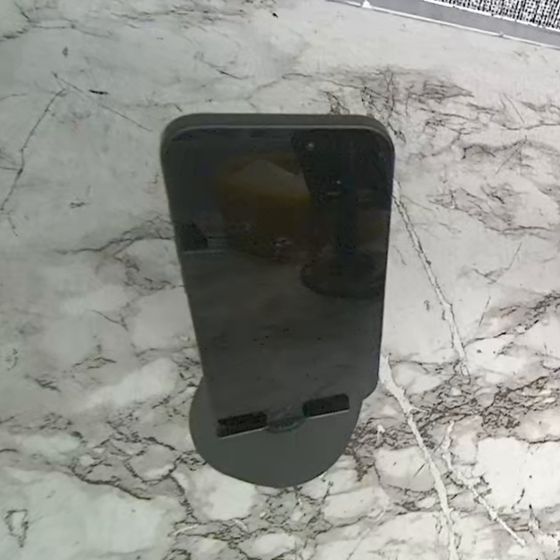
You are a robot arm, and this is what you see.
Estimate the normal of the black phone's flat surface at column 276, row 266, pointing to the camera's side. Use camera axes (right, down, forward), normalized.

x=0.10, y=0.69, z=-0.72

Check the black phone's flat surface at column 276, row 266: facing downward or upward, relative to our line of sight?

Down.

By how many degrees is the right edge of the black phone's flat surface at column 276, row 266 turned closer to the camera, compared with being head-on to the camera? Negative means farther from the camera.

-7

